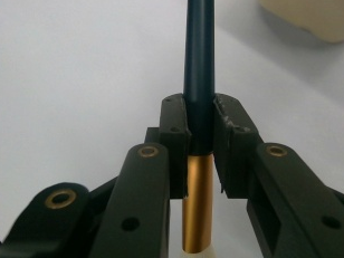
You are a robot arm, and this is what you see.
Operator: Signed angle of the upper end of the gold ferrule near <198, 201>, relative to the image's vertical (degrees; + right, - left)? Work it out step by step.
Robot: Ends: upper <201, 154>; lower <195, 253>
Result: 3
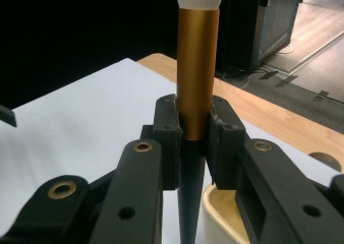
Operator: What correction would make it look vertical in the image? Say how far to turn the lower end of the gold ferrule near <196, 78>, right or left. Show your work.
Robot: Ends: lower <192, 139>; upper <200, 9>
Result: turn it 4 degrees right
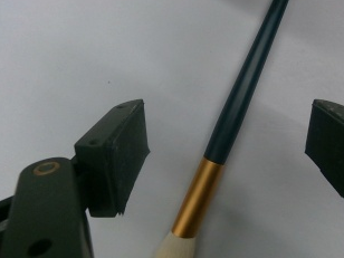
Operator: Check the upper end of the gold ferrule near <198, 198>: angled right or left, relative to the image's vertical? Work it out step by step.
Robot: Ends: upper <213, 161>; lower <181, 238>
Result: right
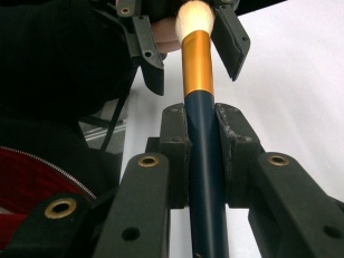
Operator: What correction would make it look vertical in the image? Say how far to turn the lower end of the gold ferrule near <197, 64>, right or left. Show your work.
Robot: Ends: lower <199, 95>; upper <194, 30>
Result: turn it 4 degrees left
